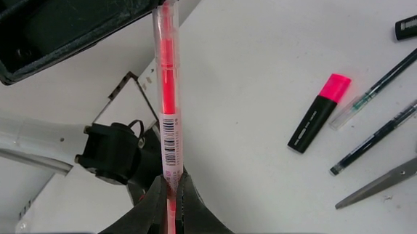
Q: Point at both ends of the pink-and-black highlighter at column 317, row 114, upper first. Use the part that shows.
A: column 343, row 75 and column 293, row 149
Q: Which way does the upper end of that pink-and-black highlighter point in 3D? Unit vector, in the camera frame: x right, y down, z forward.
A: (0.53, -0.85, -0.02)
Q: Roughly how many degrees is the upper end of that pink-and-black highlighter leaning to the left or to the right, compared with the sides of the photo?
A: Right by 34°
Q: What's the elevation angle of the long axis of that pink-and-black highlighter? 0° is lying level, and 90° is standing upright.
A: 2°
